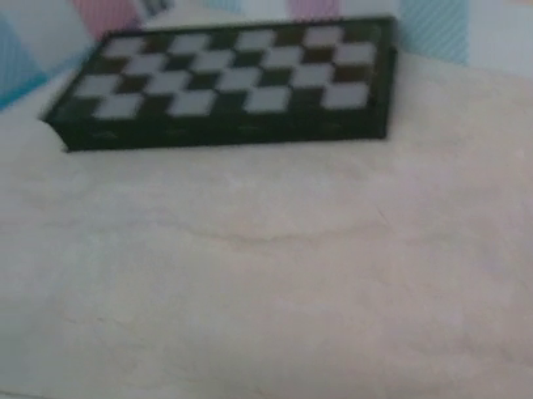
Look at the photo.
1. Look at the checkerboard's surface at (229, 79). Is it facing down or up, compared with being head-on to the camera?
up
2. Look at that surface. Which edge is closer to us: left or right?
the right edge
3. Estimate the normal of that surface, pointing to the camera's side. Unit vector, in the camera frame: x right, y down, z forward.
(-0.27, -0.73, -0.63)
